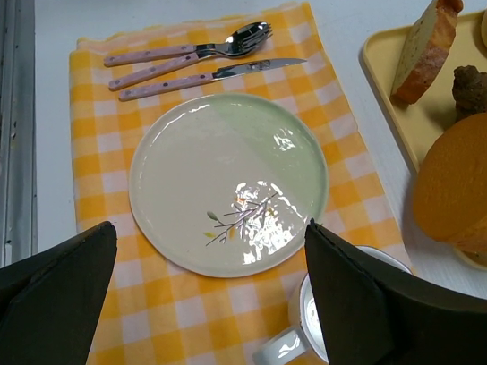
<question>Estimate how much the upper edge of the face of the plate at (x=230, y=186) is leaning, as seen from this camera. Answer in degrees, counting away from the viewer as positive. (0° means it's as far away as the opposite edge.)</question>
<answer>23</answer>
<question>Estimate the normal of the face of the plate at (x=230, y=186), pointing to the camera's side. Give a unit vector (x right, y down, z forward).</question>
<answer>(0.02, -0.40, -0.92)</answer>
